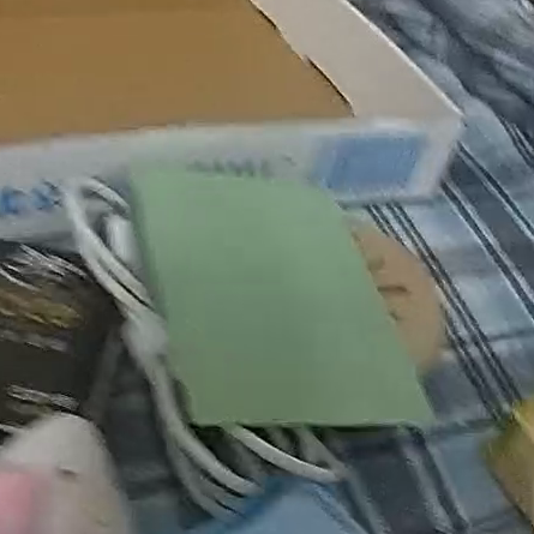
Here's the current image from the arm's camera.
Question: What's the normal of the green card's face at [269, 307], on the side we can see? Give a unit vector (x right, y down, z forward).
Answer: [0.37, -0.70, -0.61]

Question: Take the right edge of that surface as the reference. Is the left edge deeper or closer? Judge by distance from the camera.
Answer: Closer.

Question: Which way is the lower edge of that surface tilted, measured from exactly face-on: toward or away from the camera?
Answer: Toward.

